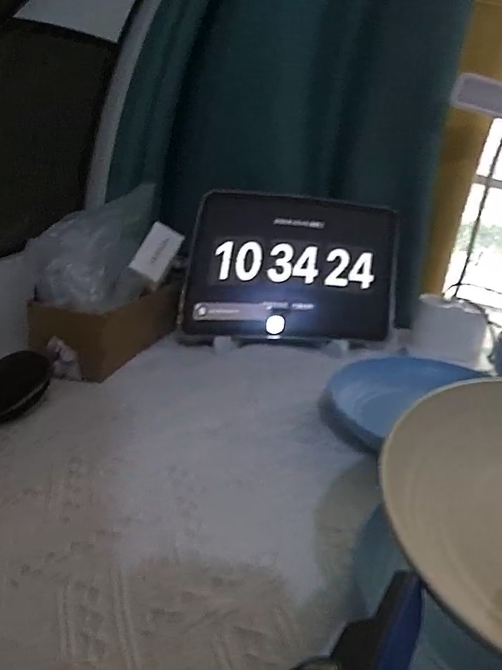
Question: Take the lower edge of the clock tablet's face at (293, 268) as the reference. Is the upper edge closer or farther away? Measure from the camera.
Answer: Farther away

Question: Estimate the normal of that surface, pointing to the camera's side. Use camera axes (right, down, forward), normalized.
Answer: (0.01, -0.21, -0.98)

